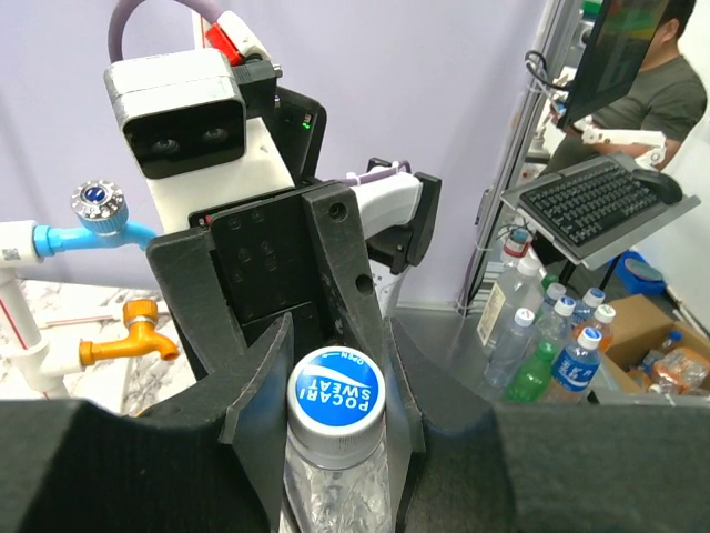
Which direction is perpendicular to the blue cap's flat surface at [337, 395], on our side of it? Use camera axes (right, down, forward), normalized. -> x=0.02, y=-0.65, z=-0.76
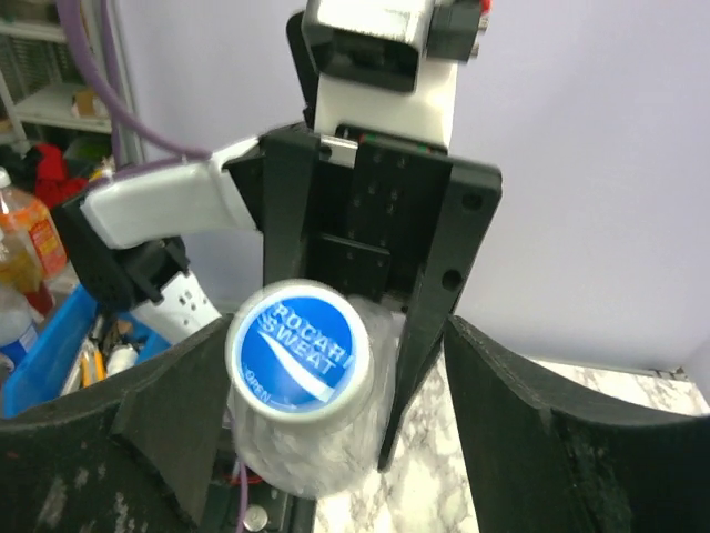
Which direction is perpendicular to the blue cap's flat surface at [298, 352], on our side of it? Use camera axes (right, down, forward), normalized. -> x=0.01, y=-0.23, z=-0.97
